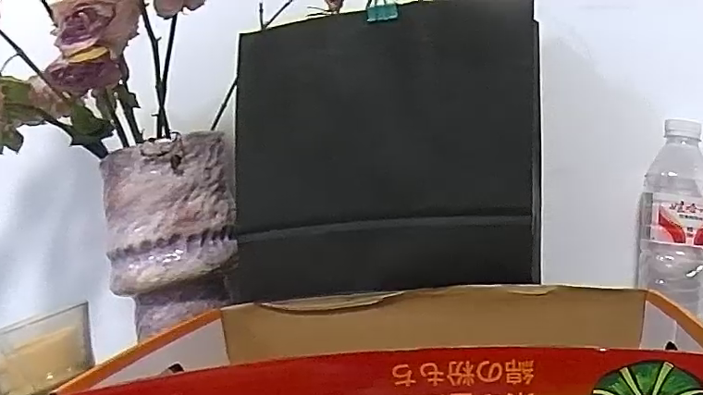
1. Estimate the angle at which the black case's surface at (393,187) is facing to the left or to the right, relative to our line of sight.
16° to the left
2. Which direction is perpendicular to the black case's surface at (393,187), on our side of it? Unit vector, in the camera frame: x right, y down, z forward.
(-0.33, -0.01, -0.94)
